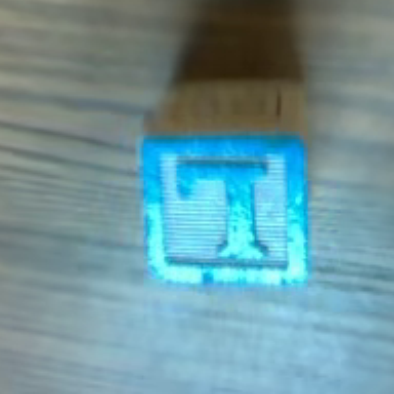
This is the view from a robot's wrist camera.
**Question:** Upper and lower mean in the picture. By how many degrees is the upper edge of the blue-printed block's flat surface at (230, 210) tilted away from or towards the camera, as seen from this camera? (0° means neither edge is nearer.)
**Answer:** Towards by 24 deg.

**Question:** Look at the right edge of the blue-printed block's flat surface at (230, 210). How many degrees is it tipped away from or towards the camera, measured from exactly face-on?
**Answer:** Towards by 6 deg.

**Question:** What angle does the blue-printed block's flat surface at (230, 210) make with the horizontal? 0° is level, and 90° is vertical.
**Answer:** 4 deg.

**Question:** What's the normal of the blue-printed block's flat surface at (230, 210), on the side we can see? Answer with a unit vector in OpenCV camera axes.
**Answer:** (-0.14, 0.39, -0.91)

